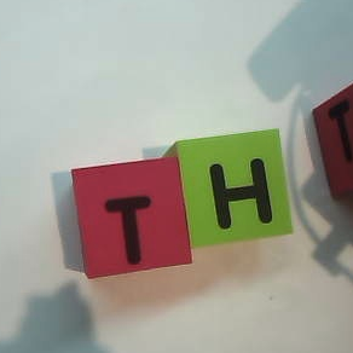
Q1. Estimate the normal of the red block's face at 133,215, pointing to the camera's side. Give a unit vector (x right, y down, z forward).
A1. (0.21, -0.11, -0.97)

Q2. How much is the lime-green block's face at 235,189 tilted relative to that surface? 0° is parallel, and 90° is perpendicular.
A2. 2 deg.

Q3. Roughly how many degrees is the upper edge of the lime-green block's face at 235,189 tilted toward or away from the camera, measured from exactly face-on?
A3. 5 deg away.

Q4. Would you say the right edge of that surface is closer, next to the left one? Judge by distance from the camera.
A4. No.

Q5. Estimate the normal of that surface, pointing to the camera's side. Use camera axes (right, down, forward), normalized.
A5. (0.17, -0.10, -0.98)

